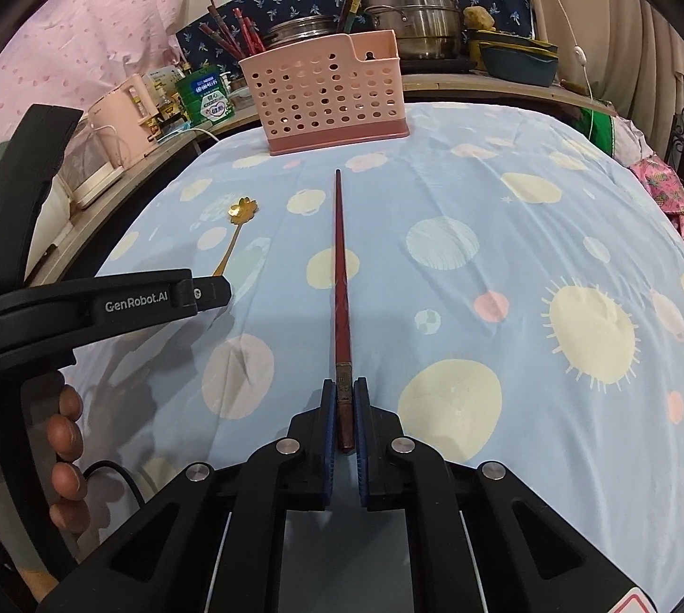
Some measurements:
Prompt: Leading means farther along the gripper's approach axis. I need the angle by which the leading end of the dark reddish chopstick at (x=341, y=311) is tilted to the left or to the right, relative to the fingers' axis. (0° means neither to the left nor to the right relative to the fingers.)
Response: 2° left

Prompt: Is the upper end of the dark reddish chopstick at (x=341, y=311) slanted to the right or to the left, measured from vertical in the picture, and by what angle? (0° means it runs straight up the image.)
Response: 2° left

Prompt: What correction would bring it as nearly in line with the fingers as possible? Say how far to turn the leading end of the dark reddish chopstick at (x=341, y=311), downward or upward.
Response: Turn it 36° down

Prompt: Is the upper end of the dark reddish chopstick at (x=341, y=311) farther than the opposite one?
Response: Yes

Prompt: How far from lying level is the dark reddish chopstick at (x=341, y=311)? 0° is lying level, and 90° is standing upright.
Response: 2°

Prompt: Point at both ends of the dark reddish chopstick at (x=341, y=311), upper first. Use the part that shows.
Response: (x=337, y=169) and (x=346, y=453)

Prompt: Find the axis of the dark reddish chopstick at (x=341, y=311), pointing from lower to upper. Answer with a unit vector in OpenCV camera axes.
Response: [-0.02, -0.76, 0.65]

